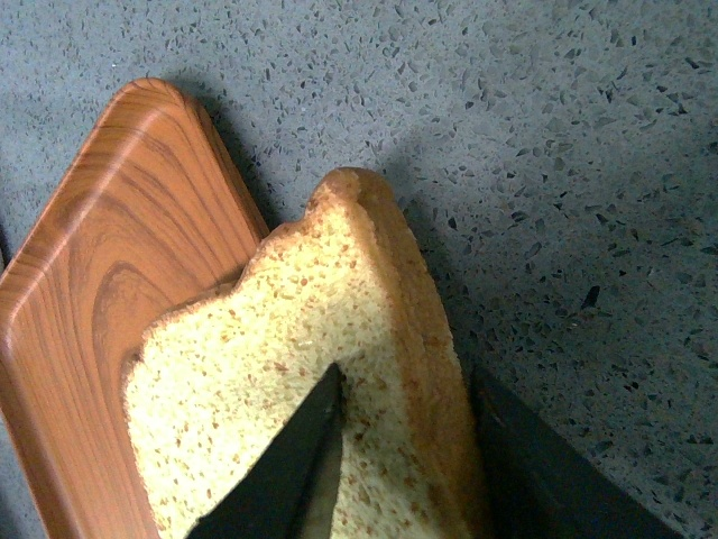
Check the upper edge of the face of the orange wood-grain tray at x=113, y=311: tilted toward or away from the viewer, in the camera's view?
toward

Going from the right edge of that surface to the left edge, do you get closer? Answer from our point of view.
no

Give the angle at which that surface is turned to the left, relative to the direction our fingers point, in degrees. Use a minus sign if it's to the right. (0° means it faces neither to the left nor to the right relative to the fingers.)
33

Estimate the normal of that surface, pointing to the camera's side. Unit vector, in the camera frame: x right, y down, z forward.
[-0.51, 0.12, -0.85]

